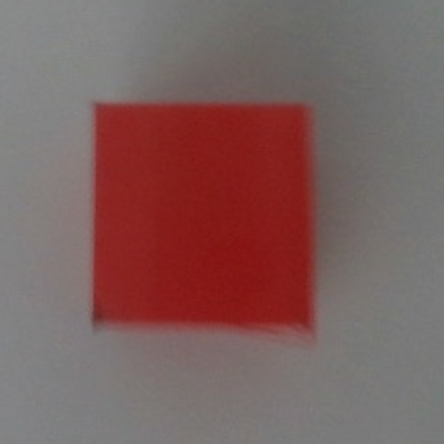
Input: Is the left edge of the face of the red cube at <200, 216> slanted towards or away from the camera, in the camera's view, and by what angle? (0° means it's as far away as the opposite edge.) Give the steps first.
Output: Normal (right, down, forward): x=0.06, y=-0.08, z=-1.00
Result: Towards the camera by 2°
